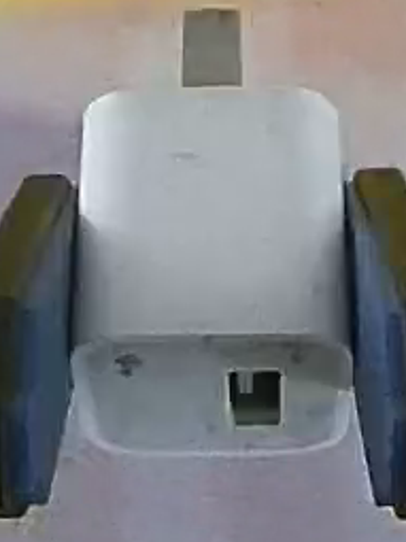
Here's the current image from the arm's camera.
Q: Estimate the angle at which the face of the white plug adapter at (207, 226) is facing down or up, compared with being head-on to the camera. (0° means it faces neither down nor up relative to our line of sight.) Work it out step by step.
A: Normal (right, down, forward): (-0.04, -0.53, -0.85)
Result: Up by 34 degrees.
